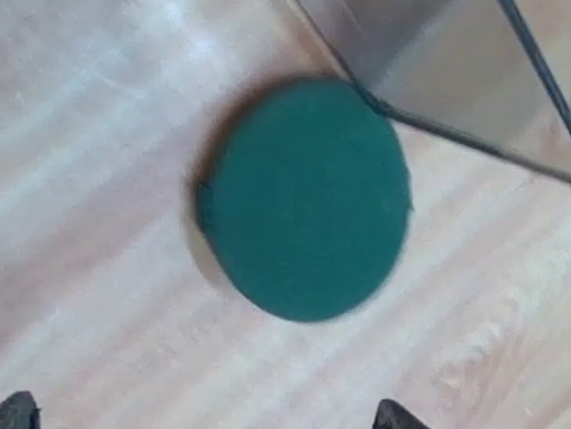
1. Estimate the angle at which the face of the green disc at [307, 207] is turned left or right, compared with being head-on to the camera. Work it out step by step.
Normal (right, down, forward): x=0.51, y=0.20, z=-0.83
Result: right by 33°
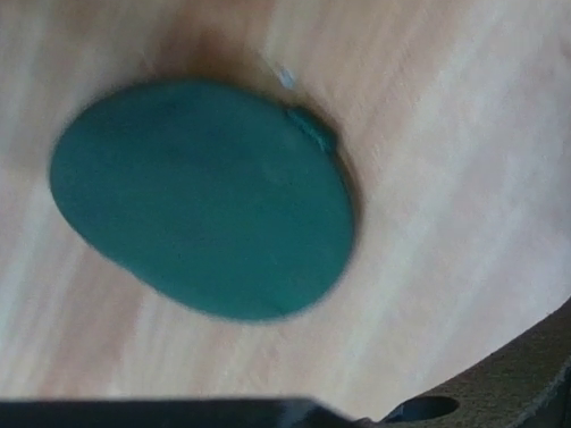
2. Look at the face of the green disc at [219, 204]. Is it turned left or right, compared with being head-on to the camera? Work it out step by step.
Normal (right, down, forward): x=-0.49, y=0.40, z=-0.77
Result: left
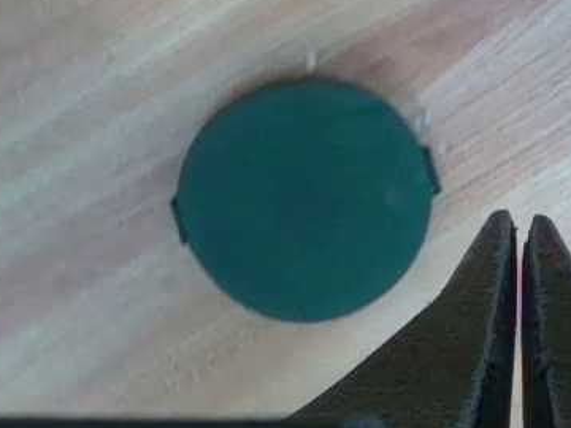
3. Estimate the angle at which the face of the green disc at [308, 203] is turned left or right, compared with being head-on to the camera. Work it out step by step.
Normal (right, down, forward): x=-0.01, y=0.21, z=-0.98
Result: 0°
